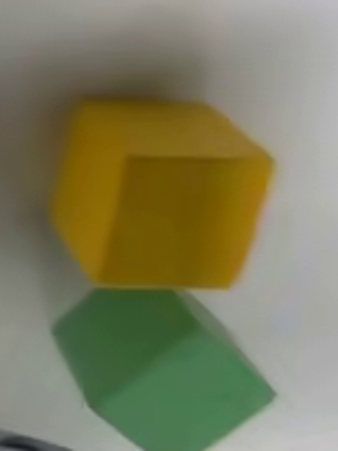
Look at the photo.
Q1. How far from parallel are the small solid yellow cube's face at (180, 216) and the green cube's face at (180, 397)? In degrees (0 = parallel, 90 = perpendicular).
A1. 3 degrees

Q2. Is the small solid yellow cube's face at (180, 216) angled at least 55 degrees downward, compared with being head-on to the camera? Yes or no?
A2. no

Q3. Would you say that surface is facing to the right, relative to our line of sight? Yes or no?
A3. yes

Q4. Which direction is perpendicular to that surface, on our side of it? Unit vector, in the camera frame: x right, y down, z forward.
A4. [0.39, 0.52, -0.76]

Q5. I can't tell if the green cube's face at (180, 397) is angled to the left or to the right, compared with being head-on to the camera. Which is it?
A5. right

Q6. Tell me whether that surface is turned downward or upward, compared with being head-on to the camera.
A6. down

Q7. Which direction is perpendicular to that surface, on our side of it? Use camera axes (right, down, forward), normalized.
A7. [0.40, 0.47, -0.78]

